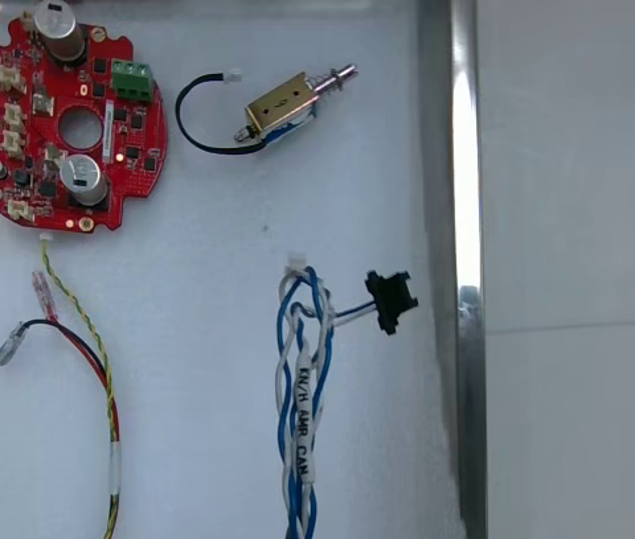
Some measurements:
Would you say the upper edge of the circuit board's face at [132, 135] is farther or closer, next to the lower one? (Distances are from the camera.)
farther
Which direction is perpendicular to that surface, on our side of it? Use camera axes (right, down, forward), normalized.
x=0.20, y=-0.24, z=-0.95
